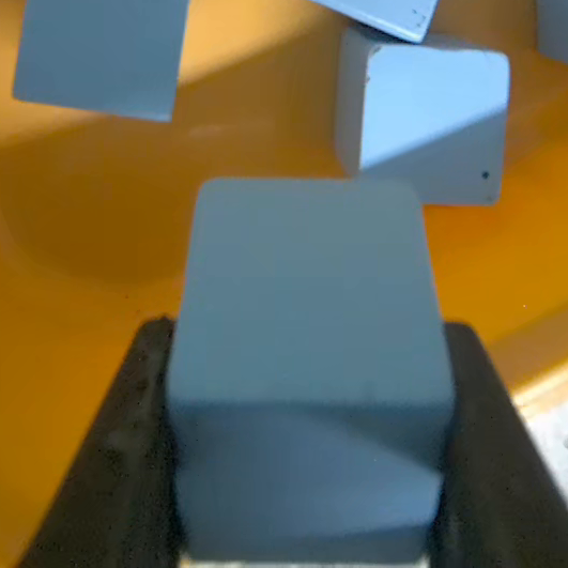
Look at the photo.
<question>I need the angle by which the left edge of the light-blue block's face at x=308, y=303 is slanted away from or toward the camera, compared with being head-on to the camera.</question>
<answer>Away by 3 degrees.</answer>
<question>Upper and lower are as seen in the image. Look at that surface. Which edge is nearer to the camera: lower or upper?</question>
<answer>Lower.</answer>
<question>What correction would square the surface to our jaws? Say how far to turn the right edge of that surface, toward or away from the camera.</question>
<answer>Turn it away from the camera by 2 degrees.</answer>
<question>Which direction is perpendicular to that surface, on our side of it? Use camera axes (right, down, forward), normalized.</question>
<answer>[-0.06, -0.66, -0.75]</answer>
